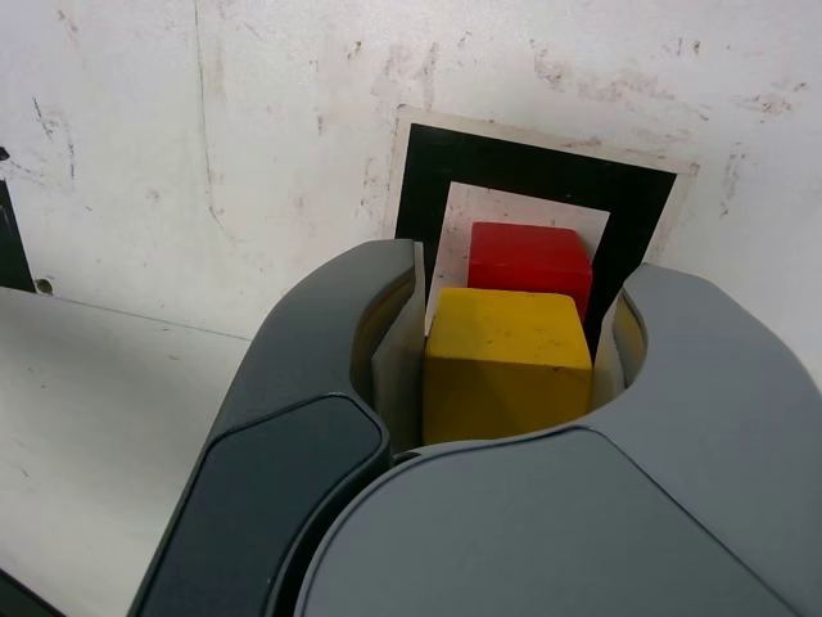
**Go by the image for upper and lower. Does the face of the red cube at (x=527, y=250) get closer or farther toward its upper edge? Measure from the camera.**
Farther.

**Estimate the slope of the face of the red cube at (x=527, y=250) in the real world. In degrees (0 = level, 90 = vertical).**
88°.

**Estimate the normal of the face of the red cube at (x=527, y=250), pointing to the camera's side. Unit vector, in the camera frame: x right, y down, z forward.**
x=0.03, y=-0.86, z=-0.51

